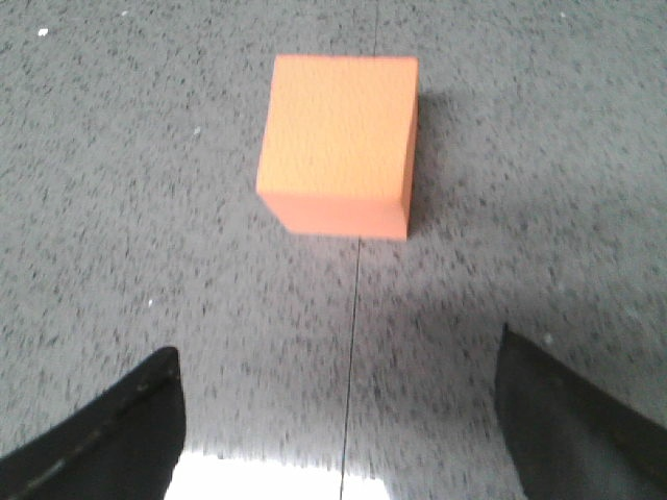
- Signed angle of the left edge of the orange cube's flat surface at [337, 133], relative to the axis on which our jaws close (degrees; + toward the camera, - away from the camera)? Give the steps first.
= Normal (right, down, forward): x=-0.13, y=-0.26, z=-0.96
Line between the fingertips: x=1.00, y=-0.02, z=-0.01
Result: -7
